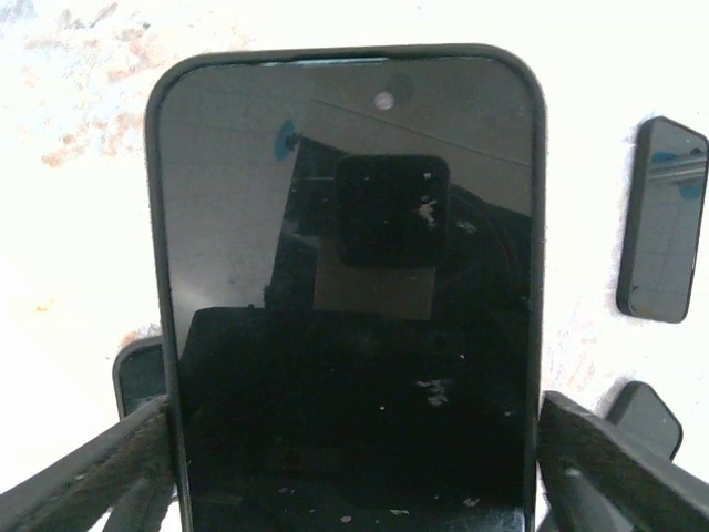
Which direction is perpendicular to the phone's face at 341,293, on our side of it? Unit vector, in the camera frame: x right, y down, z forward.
(-0.03, 0.12, -0.99)
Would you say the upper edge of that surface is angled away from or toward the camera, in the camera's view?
toward
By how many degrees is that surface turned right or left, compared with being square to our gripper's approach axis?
1° left
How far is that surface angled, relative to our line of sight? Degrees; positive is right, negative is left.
-3
